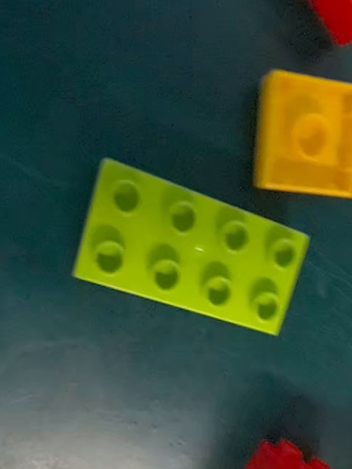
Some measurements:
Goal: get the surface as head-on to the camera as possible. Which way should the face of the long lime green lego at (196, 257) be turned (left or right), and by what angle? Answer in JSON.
{"turn": "left", "degrees": 10}
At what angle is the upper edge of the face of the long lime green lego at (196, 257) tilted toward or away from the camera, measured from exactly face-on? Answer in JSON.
{"direction": "toward", "degrees": 7}
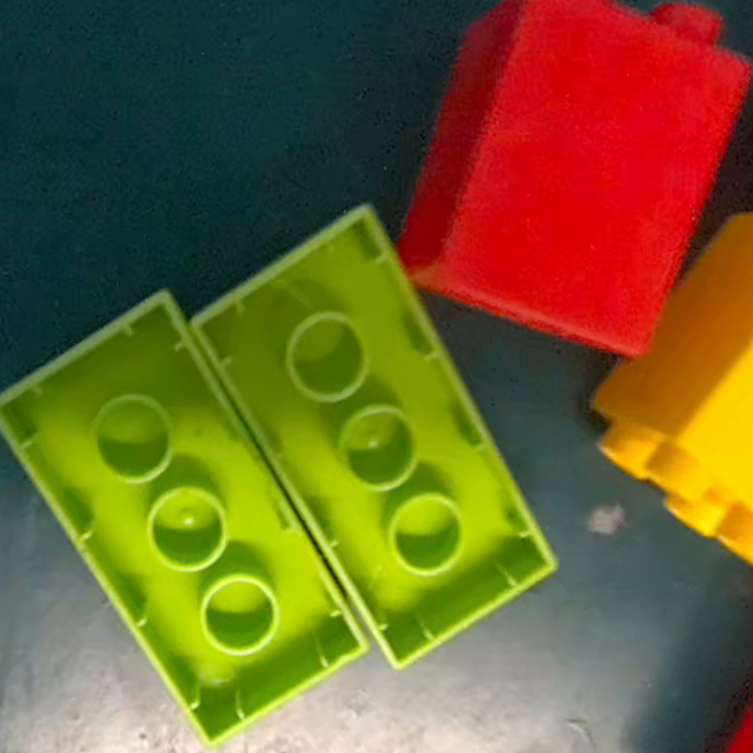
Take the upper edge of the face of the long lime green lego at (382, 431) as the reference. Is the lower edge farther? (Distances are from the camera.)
yep
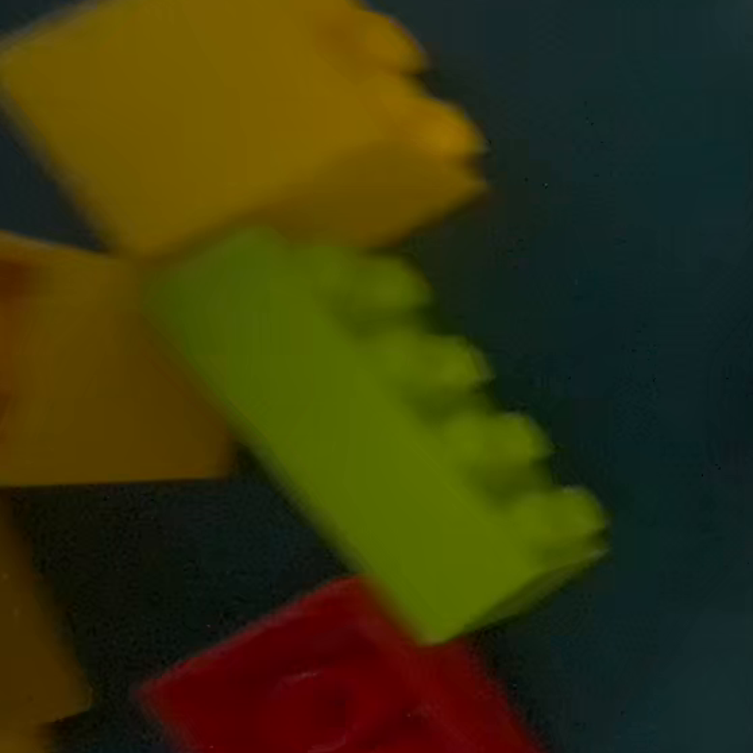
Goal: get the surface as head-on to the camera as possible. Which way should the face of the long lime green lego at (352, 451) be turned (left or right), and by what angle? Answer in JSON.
{"turn": "right", "degrees": 26}
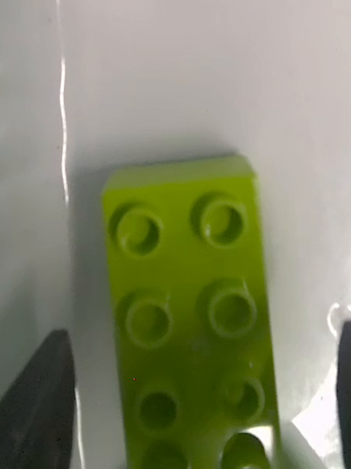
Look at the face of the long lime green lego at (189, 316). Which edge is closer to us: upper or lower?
upper
